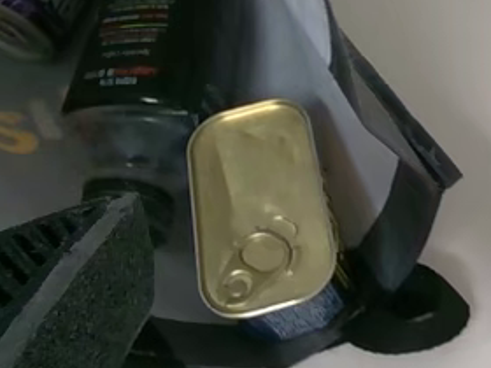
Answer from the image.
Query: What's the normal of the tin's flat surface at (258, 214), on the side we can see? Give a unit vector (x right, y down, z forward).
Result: (-0.28, -0.47, -0.84)
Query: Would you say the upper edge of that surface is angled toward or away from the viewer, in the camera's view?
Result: away
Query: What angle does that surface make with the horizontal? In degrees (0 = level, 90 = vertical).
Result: 2°
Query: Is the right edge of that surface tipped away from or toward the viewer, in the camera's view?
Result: toward
